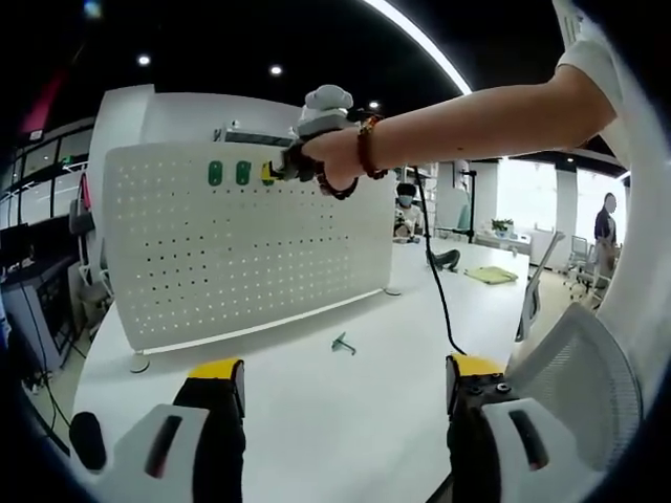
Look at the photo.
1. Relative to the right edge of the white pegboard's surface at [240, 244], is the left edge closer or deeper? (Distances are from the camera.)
Closer.
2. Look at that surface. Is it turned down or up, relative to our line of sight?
Down.
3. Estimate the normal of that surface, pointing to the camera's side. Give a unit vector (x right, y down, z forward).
(0.63, 0.18, -0.76)
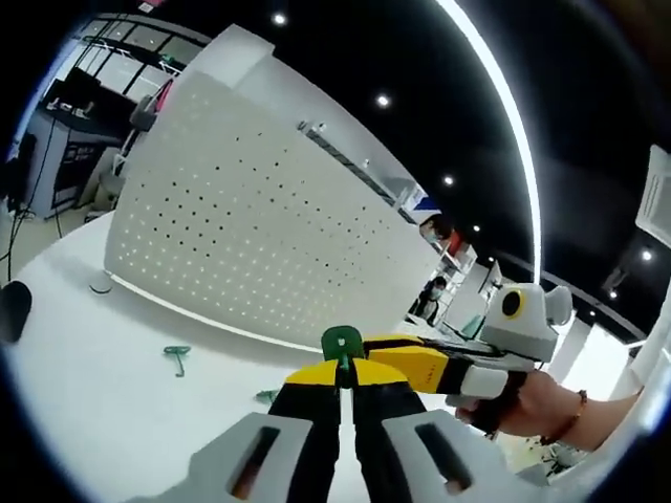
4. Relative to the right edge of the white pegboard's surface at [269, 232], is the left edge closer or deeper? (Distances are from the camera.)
Closer.
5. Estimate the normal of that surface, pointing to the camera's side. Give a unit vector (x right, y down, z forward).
(0.43, 0.34, -0.84)
